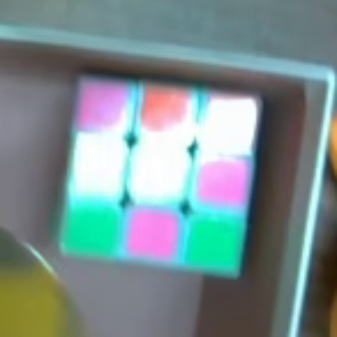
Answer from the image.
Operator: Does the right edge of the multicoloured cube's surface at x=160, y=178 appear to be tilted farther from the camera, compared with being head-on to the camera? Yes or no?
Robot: Yes
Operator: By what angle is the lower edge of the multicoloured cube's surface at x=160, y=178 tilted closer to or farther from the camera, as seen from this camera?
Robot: 0 degrees
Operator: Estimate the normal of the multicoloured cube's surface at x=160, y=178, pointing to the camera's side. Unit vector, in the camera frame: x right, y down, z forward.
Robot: [0.18, -0.02, -0.98]
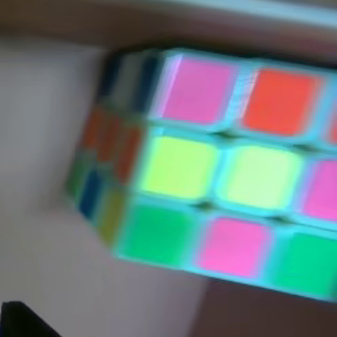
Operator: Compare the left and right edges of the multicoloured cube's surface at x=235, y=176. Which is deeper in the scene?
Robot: Right
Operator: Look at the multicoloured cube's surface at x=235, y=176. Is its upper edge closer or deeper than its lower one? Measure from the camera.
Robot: Closer
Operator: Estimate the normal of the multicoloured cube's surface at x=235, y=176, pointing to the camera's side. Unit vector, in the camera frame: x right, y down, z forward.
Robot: [0.39, 0.18, -0.90]
